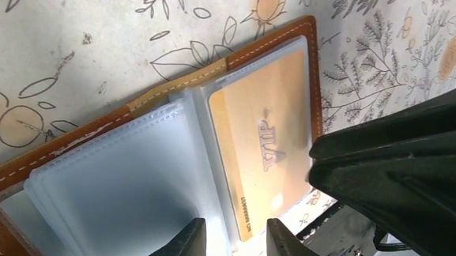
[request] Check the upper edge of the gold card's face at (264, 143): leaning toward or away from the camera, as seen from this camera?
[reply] toward
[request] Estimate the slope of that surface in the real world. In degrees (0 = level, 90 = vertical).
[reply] 1 degree
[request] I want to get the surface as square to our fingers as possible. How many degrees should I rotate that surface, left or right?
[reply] turn it 43 degrees left
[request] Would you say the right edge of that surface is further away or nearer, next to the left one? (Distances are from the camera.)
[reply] further away
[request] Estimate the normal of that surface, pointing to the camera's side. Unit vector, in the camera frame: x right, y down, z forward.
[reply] (0.64, 0.29, -0.72)
